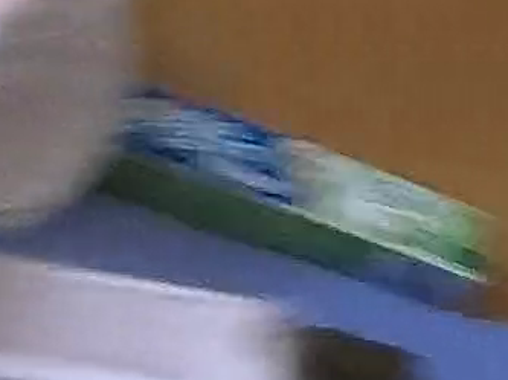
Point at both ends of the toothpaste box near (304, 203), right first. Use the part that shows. (492, 275) and (116, 133)
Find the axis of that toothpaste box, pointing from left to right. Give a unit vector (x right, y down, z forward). (0.93, 0.35, 0.15)
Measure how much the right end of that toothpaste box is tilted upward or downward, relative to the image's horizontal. 21 deg down
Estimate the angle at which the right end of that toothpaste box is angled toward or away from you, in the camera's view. 12 deg away
